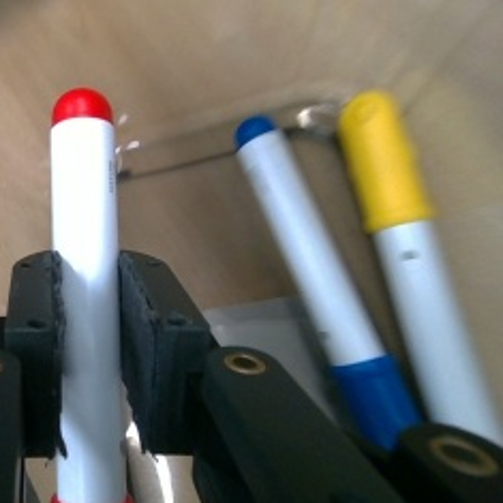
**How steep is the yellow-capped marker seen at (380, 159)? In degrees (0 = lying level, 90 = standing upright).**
1 degree

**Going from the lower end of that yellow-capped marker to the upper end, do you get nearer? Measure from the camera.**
no

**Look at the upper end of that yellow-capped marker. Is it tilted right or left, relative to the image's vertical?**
left

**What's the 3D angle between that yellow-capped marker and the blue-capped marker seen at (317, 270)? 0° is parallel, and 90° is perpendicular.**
9 degrees

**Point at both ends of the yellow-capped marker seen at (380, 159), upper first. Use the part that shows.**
(360, 94) and (400, 225)

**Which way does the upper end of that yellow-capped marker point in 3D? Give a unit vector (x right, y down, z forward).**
x=-0.21, y=-0.97, z=0.12

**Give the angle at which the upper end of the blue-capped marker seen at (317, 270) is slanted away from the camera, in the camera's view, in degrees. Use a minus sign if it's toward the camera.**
4

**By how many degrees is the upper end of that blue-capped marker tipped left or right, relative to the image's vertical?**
left by 25 degrees

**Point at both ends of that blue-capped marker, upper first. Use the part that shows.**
(248, 119) and (398, 447)

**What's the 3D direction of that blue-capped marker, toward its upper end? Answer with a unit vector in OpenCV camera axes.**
x=-0.36, y=-0.92, z=0.14

